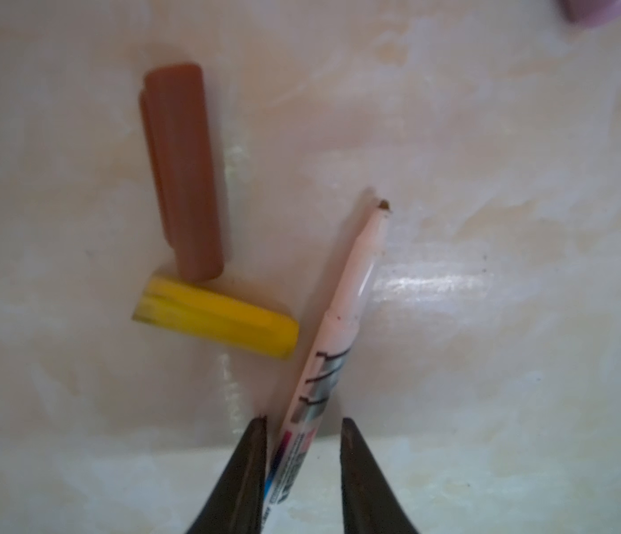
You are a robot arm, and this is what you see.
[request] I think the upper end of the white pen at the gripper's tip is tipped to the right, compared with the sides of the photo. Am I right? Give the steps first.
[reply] Ends: upper [387, 201]; lower [260, 526]
Result: yes
